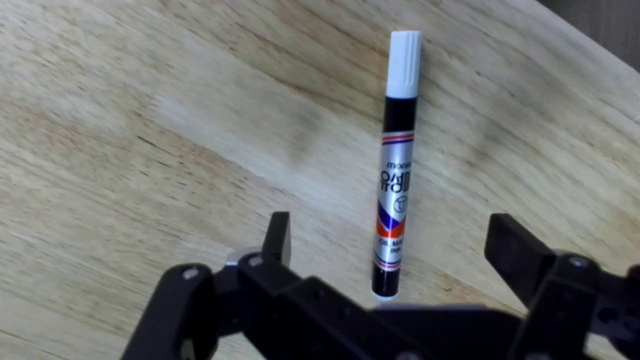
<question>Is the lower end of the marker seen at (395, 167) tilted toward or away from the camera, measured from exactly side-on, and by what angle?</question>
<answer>away by 24°</answer>
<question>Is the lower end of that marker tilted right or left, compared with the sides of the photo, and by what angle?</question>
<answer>left by 6°</answer>
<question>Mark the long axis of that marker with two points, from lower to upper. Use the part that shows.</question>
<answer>(381, 298) and (409, 31)</answer>
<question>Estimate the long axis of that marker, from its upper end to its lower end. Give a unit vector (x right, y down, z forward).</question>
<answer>x=-0.01, y=0.91, z=0.40</answer>
